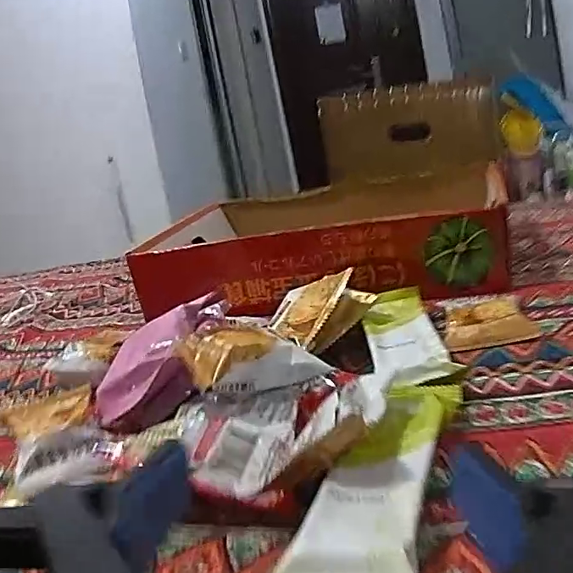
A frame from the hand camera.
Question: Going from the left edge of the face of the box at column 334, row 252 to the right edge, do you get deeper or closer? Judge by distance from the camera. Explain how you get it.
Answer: Normal (right, down, forward): x=-0.24, y=0.36, z=-0.90
Result: closer

